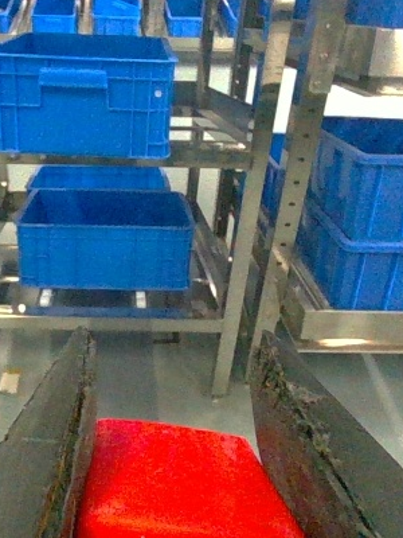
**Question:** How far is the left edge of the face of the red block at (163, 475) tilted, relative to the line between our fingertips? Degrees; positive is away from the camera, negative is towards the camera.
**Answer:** 0

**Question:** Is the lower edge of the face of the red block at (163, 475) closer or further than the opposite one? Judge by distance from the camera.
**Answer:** Closer.

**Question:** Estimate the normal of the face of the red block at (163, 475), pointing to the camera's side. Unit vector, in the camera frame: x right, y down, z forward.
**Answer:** (0.06, -0.95, -0.32)

